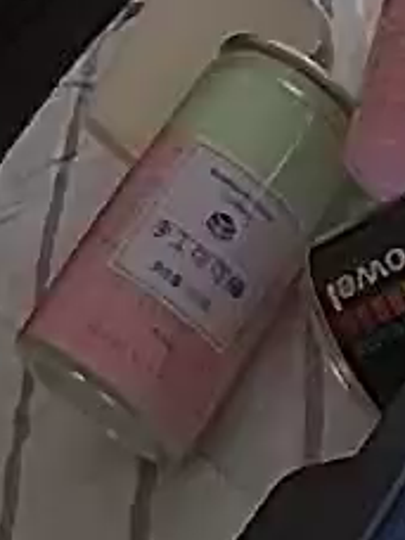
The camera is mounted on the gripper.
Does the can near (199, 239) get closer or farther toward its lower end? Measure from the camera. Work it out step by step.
Ends: lower (102, 429); upper (304, 52)
Axis, upper to lower (right, down, forward): (-0.47, 0.83, -0.31)
Result: Closer
